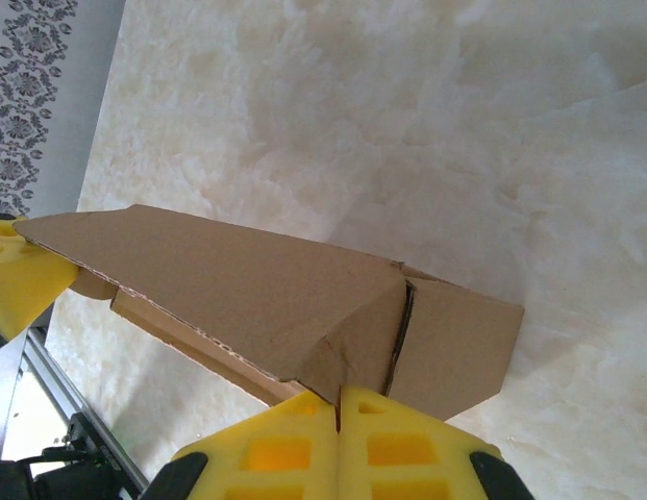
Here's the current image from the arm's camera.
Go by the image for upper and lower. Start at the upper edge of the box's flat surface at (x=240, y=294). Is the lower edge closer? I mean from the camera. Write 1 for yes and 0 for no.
1
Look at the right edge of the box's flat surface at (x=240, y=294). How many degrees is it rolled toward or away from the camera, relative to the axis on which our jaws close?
1 degree toward the camera
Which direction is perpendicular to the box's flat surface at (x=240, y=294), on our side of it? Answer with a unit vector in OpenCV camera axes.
(-0.04, -0.93, -0.36)
